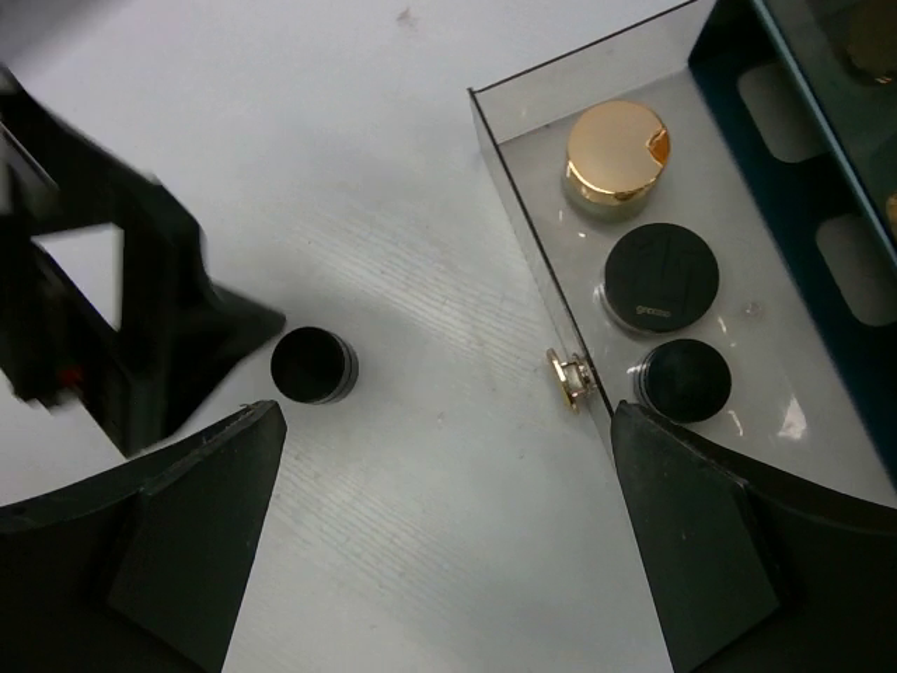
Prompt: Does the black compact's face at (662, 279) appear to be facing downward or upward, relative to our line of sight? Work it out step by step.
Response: Normal (right, down, forward): [-0.11, -0.12, -0.99]
Result: up

